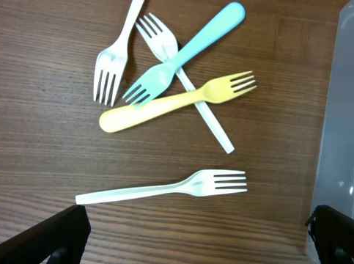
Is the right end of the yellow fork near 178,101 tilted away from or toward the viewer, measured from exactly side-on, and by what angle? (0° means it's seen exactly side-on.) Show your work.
Ends: right 254,79; left 99,125
Axis, left to right (right, down, forward): (0.95, -0.30, 0.01)
Result: 4 degrees away from the viewer
